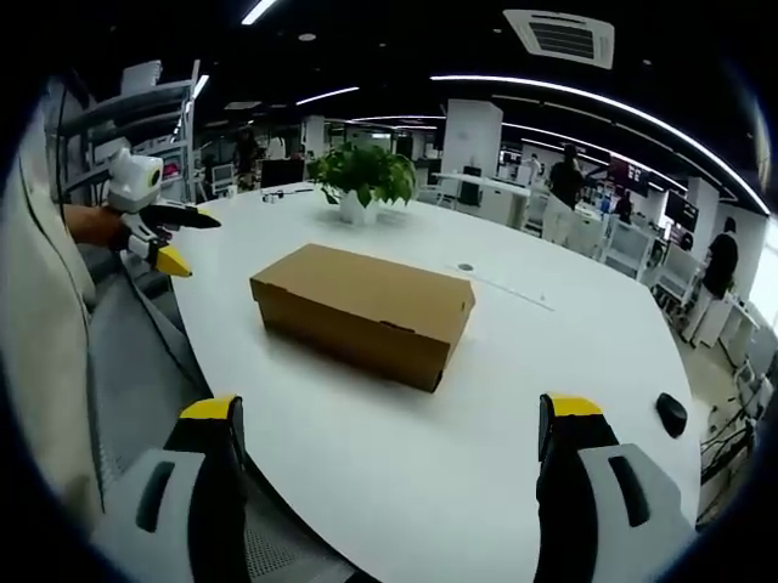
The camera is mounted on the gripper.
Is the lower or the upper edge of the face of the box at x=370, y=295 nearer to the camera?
Lower.
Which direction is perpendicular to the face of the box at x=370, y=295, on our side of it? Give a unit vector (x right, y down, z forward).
[0.06, -0.85, -0.53]
